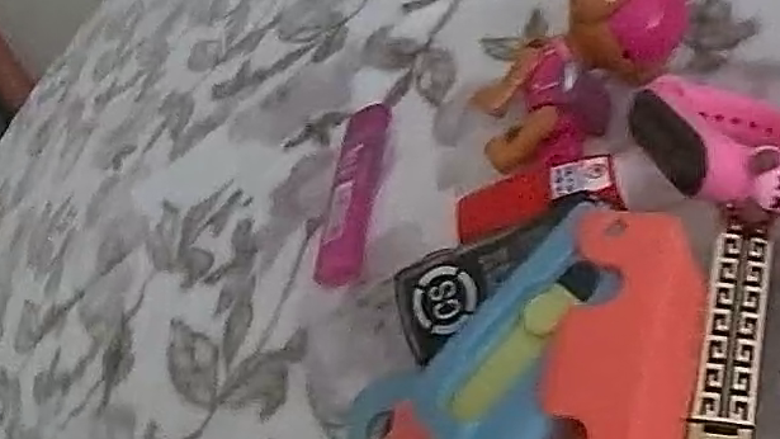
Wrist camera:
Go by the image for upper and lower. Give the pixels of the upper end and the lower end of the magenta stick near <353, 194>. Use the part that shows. <376, 100> and <334, 288>
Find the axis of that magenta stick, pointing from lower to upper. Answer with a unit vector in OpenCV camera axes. [0.12, -0.77, 0.63]
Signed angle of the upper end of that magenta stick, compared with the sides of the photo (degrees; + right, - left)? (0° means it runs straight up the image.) 13
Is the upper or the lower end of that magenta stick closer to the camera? The lower end
